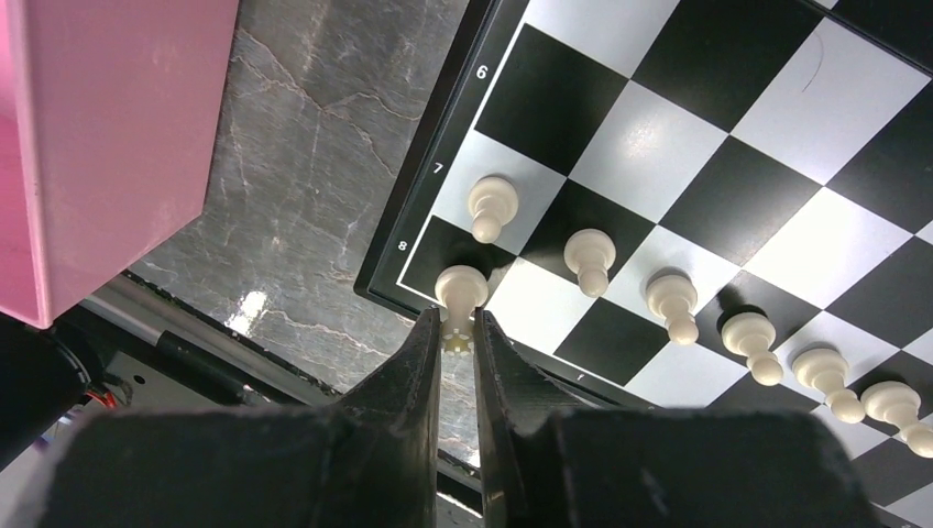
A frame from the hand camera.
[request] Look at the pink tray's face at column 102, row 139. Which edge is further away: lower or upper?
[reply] The lower edge
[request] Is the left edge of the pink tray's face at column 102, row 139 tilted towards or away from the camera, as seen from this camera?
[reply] Towards the camera
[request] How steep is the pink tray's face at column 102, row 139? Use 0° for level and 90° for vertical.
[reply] 90°
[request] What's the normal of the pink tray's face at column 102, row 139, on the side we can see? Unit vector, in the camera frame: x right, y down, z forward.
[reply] x=0.89, y=0.44, z=0.12
